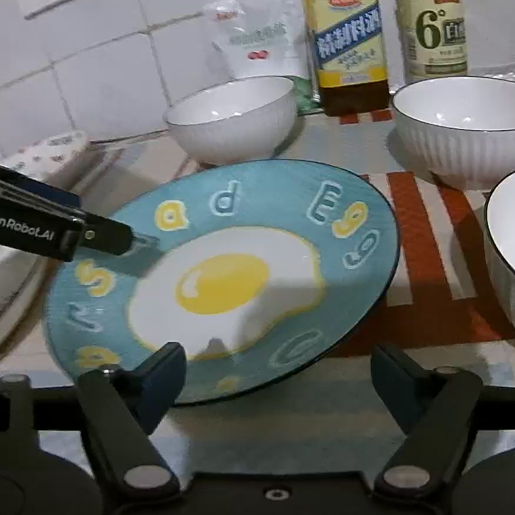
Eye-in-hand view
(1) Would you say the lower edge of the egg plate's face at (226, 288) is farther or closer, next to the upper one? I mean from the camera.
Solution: closer
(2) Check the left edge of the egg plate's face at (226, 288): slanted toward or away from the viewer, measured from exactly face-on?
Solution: away from the viewer
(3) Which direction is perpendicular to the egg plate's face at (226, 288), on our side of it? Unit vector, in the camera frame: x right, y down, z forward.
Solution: [-0.22, -0.76, -0.62]
